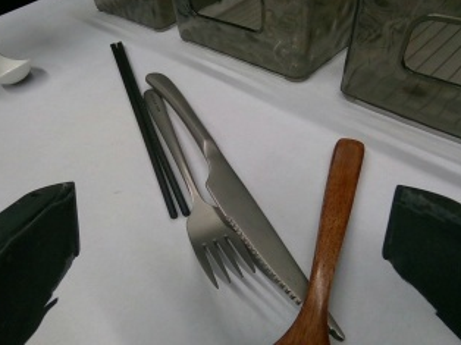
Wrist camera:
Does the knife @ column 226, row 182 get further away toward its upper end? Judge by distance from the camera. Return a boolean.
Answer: True
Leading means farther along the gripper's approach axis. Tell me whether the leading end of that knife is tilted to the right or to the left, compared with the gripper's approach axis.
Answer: To the left.
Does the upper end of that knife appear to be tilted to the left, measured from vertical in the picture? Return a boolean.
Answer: True
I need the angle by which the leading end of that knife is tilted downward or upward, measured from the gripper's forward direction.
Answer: 27° upward.
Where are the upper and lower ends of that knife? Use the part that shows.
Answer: column 158, row 67 and column 299, row 303
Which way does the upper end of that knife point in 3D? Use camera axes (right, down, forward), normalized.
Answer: (-0.41, -0.66, 0.63)
